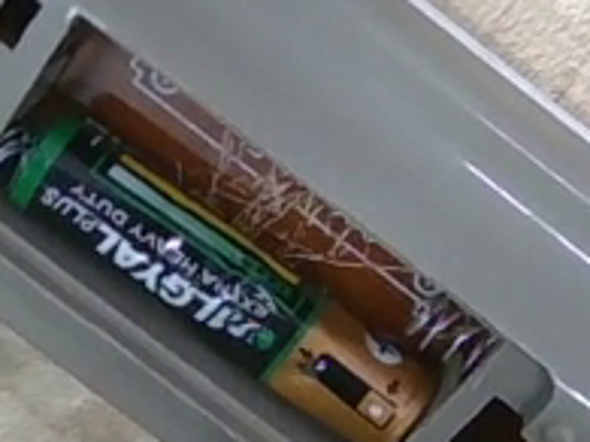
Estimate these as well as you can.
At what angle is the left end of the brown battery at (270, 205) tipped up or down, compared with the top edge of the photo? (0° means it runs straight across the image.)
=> up by 37°
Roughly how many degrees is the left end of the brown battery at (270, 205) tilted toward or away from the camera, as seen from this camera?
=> toward by 1°
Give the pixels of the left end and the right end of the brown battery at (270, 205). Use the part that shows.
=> (67, 50) and (472, 360)
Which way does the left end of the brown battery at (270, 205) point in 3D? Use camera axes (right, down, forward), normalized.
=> x=-0.79, y=-0.61, z=-0.05
